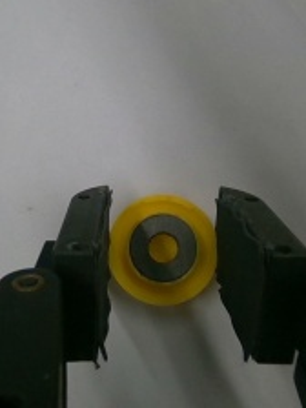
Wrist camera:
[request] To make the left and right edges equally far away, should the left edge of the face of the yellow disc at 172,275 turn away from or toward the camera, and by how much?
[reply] Turn it 3° away from the camera
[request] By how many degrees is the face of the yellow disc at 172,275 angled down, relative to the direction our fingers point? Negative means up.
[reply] -21
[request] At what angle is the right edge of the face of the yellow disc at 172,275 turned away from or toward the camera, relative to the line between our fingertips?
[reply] 4° toward
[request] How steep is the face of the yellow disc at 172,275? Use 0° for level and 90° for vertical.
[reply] 15°
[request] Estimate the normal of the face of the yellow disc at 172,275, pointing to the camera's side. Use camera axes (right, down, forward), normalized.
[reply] (0.01, -0.02, -1.00)
